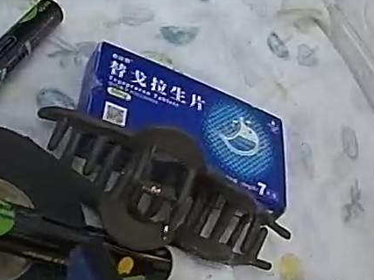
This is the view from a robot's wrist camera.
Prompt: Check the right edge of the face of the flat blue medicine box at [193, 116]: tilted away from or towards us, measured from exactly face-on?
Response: Away from us.

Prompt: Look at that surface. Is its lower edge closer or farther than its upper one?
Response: Closer.

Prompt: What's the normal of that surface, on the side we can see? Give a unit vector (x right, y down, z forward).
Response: [0.51, -0.51, -0.69]

